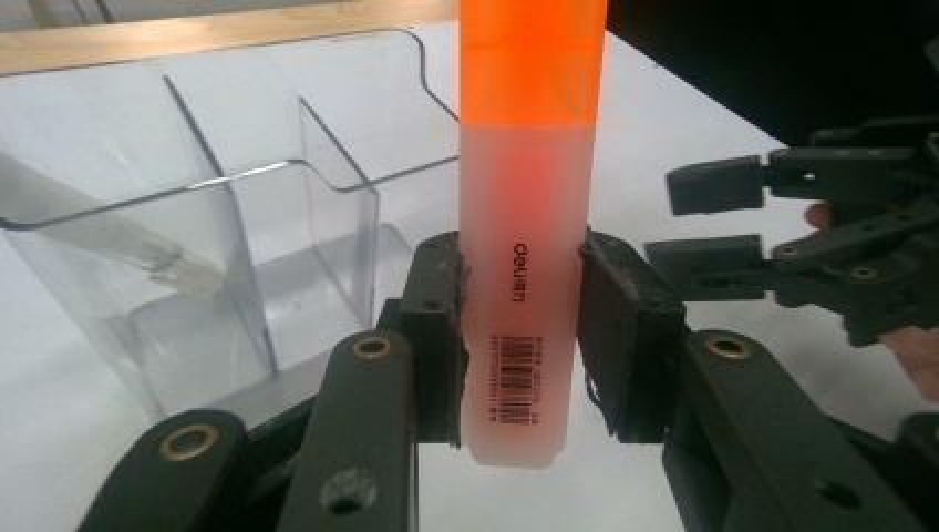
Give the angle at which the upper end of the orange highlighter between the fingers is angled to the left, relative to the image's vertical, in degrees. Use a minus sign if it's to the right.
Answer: -2
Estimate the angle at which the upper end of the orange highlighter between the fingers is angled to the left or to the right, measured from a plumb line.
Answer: left by 20°
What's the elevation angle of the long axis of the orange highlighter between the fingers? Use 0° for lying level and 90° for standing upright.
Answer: 57°
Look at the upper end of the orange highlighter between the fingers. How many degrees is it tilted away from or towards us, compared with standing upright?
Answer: away by 28°
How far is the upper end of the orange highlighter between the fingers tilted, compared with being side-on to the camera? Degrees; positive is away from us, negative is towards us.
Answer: -17
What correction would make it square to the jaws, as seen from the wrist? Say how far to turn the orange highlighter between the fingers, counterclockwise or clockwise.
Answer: 0°
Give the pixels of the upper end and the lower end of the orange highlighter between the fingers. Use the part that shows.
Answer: (528, 0) and (514, 466)
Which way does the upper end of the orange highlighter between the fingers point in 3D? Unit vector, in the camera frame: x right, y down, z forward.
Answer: (0.00, -0.96, -0.29)
